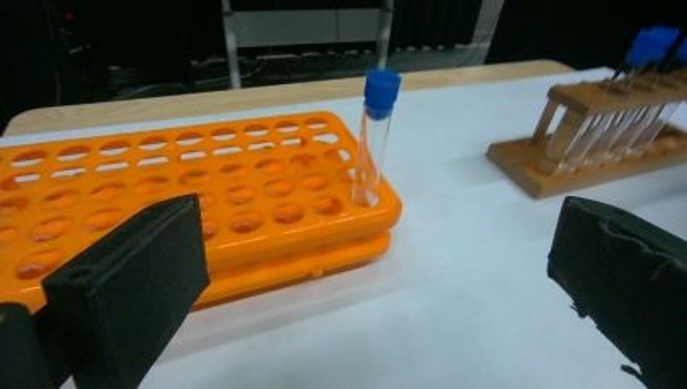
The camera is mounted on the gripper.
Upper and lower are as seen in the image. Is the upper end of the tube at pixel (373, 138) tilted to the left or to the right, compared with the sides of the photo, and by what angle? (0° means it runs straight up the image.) 9 degrees to the right
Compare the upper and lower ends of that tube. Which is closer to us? The upper end
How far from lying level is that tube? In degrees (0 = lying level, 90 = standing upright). 89 degrees
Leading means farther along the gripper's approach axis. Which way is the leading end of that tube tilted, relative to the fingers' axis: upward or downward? Downward
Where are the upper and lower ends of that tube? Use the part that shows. (384, 68) and (363, 205)
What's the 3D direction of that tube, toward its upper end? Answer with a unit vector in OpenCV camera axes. (0.08, -0.75, -0.66)
